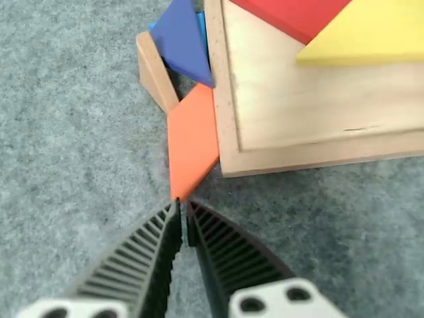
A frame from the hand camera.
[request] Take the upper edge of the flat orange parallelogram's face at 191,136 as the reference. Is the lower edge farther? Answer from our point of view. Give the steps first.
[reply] Normal (right, down, forward): (-0.07, -0.26, -0.96)
Result: no
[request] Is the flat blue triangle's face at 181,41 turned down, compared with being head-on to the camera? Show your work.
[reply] Normal (right, down, forward): (-0.19, -0.25, -0.95)
Result: no
